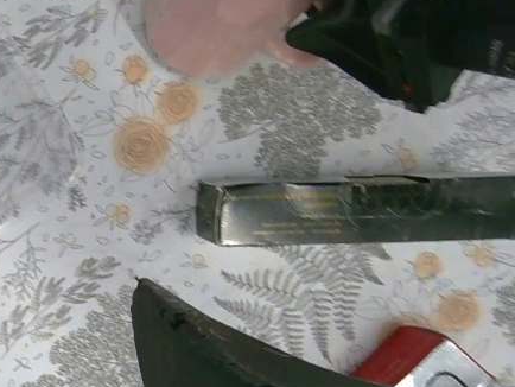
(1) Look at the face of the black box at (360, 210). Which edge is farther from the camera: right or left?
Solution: the right edge
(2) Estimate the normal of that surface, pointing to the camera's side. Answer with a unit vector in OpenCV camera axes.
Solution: [0.37, -0.02, -0.93]
